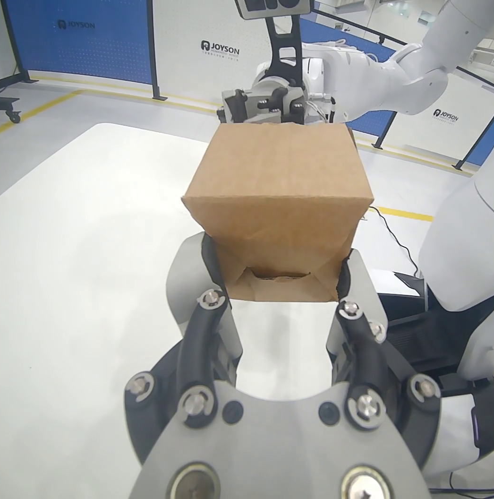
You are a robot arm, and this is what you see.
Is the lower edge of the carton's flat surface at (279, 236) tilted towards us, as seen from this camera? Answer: No.
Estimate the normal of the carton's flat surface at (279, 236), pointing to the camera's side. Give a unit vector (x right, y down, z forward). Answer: x=-0.14, y=0.77, z=-0.62
